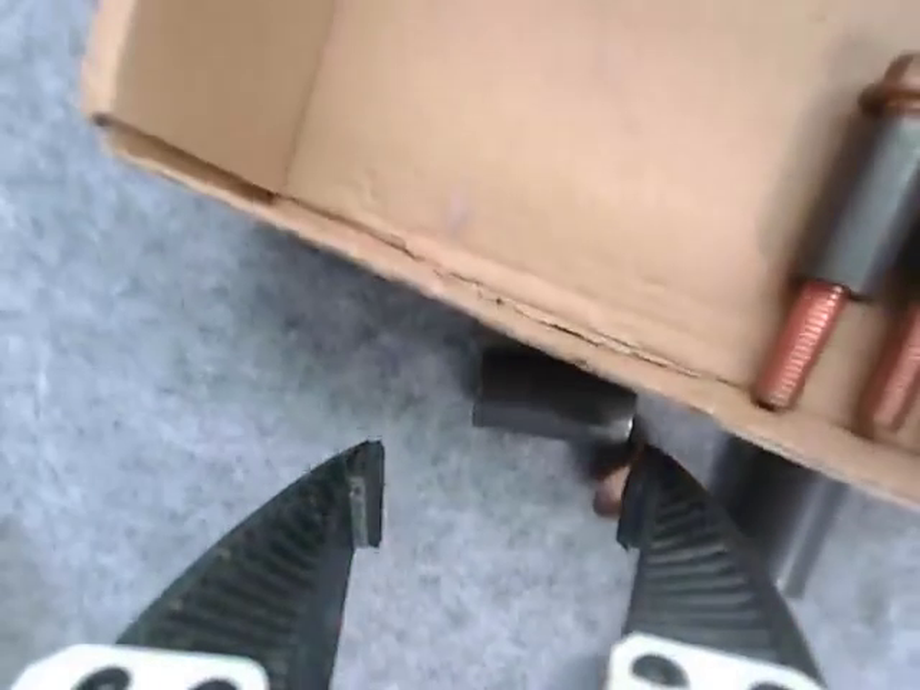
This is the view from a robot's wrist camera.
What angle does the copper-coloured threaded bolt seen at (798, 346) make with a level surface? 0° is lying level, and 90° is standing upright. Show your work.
Ends: upper (830, 283); lower (767, 407)
Axis, lower to upper (right, down, forward): (0.40, -0.91, -0.11)
Up: (-0.14, 0.11, -0.98)
Result: 3°
